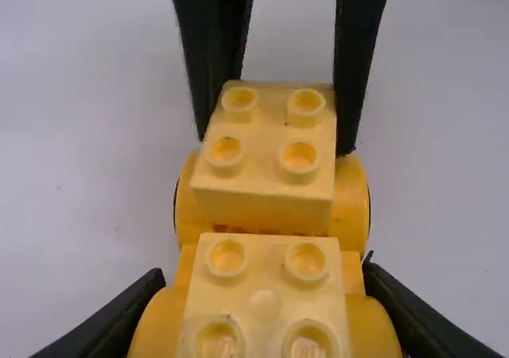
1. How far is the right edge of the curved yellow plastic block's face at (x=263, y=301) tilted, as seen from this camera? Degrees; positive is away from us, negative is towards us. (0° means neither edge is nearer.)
-1
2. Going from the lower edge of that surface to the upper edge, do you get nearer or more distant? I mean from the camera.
More distant
